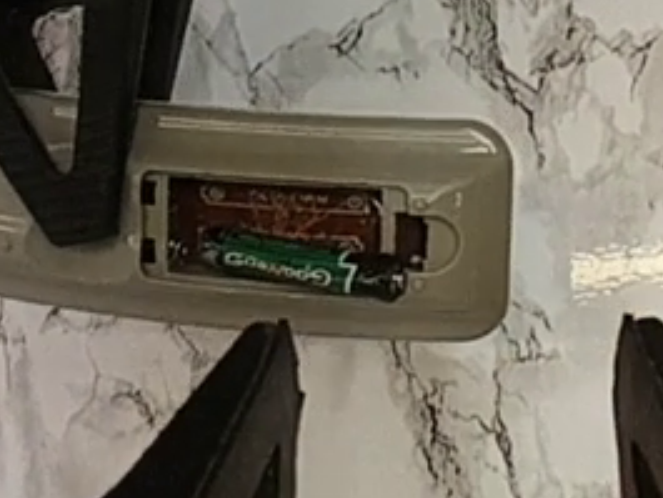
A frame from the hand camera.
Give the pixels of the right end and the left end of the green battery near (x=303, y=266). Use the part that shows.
(x=407, y=282) and (x=199, y=246)
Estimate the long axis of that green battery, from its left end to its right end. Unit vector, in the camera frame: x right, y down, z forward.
(0.98, 0.15, -0.10)
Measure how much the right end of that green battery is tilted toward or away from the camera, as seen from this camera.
toward by 7 degrees
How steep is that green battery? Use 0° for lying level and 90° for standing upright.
15 degrees
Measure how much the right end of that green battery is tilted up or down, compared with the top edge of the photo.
down by 10 degrees
